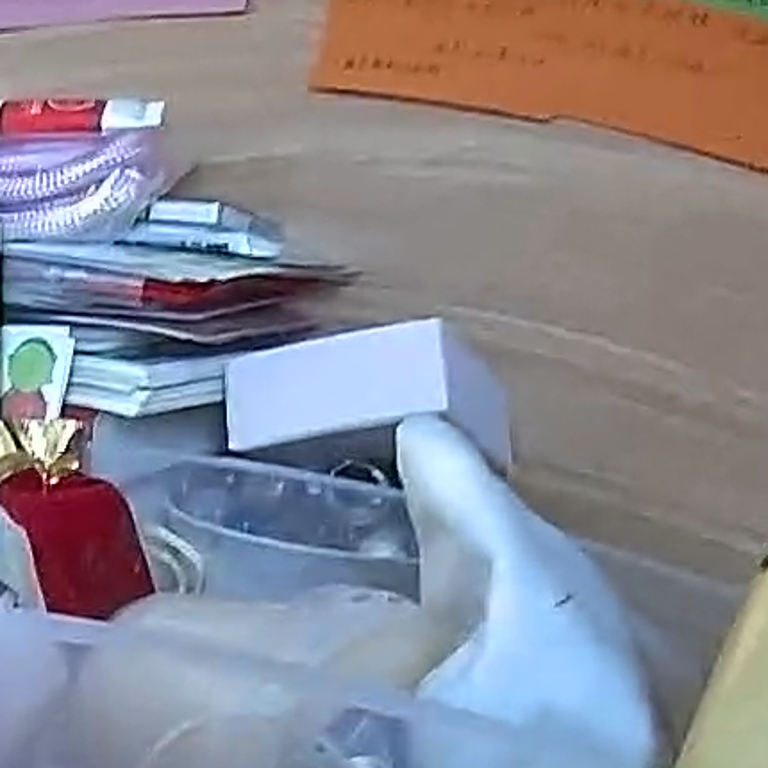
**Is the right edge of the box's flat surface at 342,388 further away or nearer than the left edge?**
nearer

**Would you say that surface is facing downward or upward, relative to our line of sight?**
up

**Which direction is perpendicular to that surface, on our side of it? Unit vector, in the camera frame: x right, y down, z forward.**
[-0.35, -0.25, -0.90]

